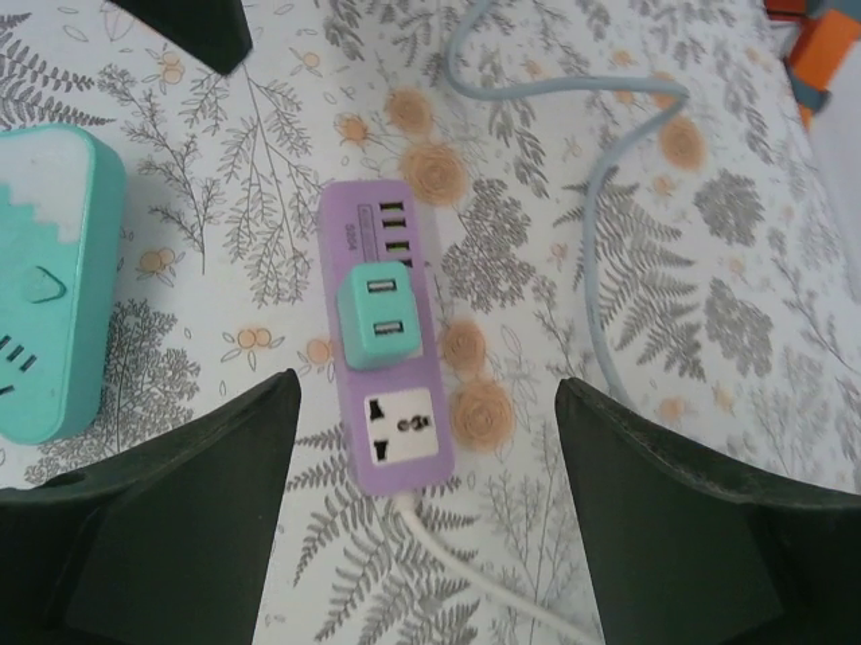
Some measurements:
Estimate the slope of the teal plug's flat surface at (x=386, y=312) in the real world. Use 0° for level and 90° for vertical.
3 degrees
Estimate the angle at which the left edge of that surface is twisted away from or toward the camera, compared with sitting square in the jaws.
toward by 18 degrees
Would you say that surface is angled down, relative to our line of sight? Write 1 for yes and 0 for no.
0
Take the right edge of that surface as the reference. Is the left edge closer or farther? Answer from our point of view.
closer
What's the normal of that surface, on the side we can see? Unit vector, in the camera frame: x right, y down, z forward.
x=0.31, y=-0.21, z=-0.93
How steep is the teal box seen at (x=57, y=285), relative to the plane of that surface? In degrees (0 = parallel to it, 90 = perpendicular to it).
12 degrees
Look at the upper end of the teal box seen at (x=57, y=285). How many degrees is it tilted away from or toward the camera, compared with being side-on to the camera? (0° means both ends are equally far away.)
away by 3 degrees
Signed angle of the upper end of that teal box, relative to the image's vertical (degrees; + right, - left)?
2
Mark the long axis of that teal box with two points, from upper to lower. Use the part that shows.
(x=63, y=125) and (x=51, y=442)
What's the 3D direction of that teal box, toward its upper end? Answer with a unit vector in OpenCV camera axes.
x=0.03, y=-1.00, z=0.01
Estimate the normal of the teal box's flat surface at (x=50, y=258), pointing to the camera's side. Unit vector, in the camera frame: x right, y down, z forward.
x=0.18, y=-0.03, z=-0.98
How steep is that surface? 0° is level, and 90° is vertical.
10 degrees
